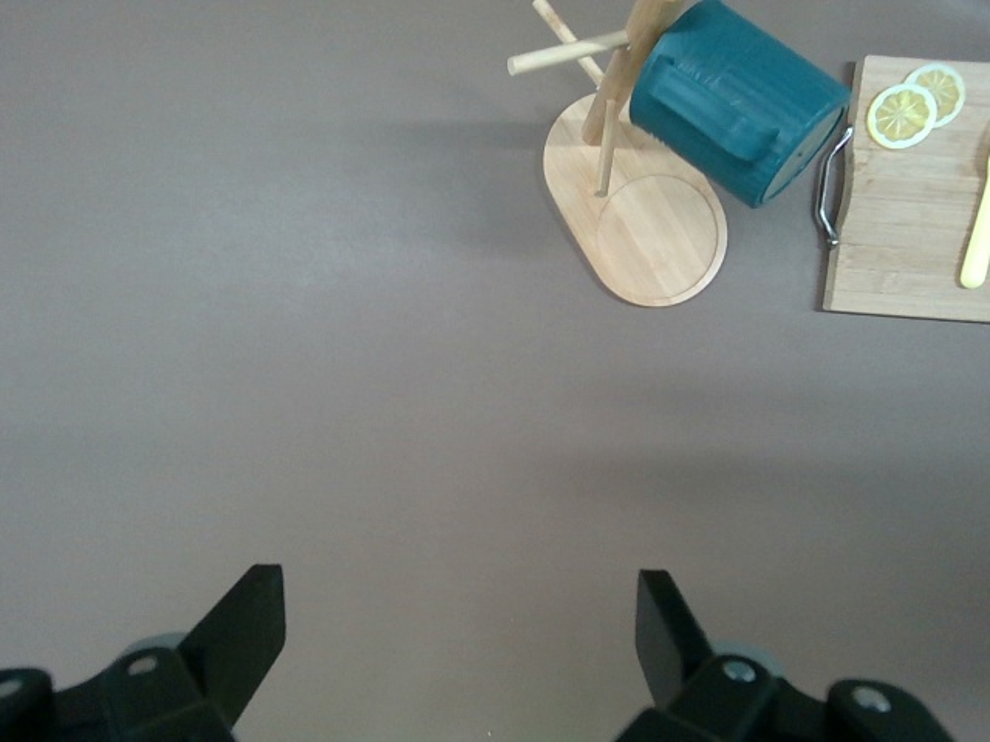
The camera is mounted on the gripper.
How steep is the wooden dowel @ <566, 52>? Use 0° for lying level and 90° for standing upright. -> 20 deg
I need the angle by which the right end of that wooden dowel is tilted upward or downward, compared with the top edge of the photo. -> 14 deg up
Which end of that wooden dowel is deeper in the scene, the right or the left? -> right
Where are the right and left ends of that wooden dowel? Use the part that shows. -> <627, 37> and <507, 67>
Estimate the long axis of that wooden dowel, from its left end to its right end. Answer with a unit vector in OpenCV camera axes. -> (0.89, -0.37, 0.28)
